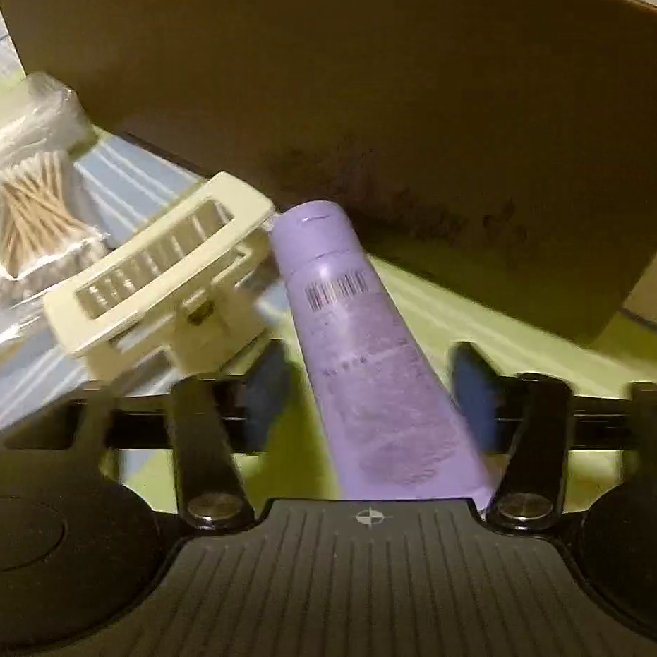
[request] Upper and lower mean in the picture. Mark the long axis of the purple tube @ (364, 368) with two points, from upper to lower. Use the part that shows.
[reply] (310, 201) and (421, 532)
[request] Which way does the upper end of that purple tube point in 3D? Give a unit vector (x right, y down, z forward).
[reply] x=-0.23, y=-0.78, z=0.59
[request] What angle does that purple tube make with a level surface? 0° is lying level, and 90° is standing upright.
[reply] 7°
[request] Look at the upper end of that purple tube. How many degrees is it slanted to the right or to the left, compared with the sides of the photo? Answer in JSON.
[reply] {"direction": "left", "degrees": 19}
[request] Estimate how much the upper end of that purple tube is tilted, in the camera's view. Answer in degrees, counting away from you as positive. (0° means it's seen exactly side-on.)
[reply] 35
